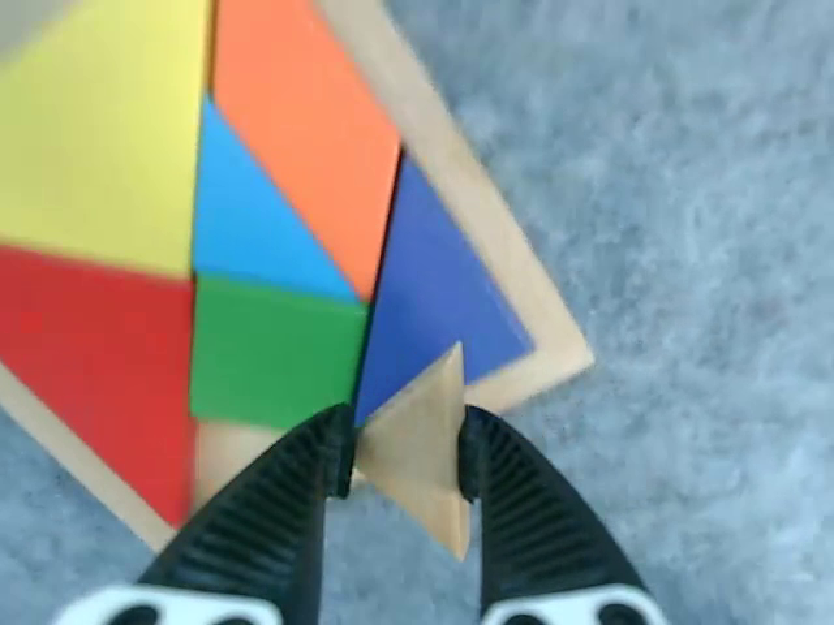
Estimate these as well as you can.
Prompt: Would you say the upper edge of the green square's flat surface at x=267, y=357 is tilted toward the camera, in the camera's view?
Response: yes

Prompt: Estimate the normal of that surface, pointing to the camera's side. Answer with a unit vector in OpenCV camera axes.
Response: [-0.05, 0.40, -0.92]

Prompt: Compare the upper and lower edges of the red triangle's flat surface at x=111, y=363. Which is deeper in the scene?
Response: lower

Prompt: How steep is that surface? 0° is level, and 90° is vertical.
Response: 1 degree

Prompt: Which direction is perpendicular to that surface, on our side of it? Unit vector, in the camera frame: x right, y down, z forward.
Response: [-0.07, 0.39, -0.92]

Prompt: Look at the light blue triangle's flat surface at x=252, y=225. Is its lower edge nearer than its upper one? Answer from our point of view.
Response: no

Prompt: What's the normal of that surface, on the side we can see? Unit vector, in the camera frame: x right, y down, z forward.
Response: [-0.06, 0.38, -0.92]

